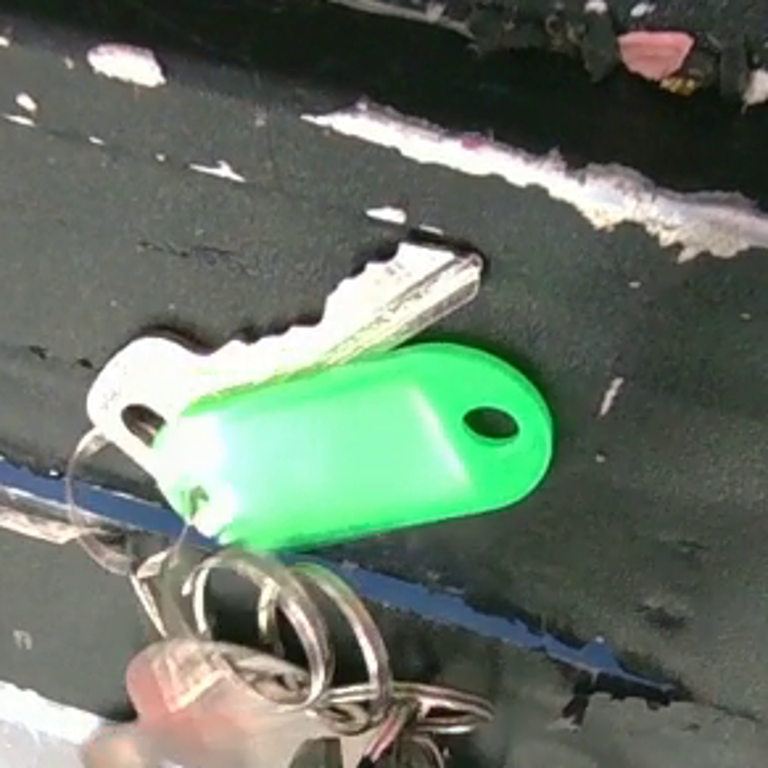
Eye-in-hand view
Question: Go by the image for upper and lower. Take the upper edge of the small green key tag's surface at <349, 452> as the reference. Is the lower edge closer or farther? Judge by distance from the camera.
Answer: Farther.

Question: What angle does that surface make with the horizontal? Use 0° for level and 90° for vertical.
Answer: 4 deg.

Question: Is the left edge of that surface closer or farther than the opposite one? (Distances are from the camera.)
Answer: Farther.

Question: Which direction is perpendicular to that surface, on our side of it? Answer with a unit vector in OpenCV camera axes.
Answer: [-0.26, 0.56, -0.79]

